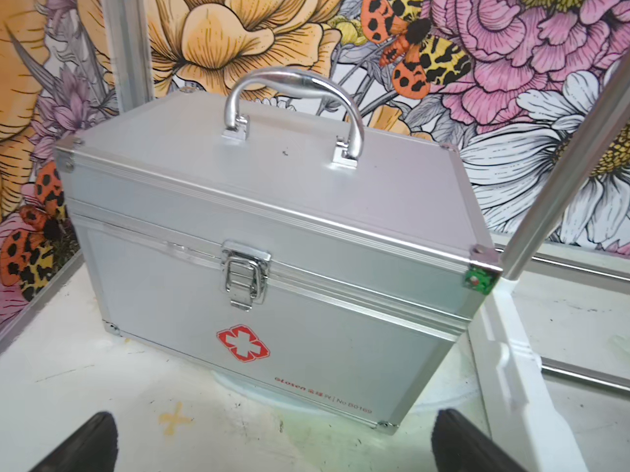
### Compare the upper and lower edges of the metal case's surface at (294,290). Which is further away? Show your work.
Normal (right, down, forward): [-0.17, 0.52, -0.84]
Result: the lower edge

